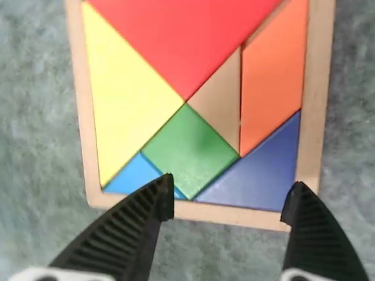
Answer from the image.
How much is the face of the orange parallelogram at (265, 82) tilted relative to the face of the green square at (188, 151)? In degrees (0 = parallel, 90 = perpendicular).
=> 2 degrees.
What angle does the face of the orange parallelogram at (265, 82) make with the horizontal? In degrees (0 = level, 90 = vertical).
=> 1 degree.
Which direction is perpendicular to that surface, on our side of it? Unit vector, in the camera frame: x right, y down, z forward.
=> x=-0.34, y=0.25, z=-0.91
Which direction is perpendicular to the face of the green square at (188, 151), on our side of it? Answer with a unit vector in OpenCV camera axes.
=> x=-0.32, y=0.23, z=-0.92
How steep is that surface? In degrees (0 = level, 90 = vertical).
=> 1 degree.
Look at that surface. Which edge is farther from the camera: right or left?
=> Left.
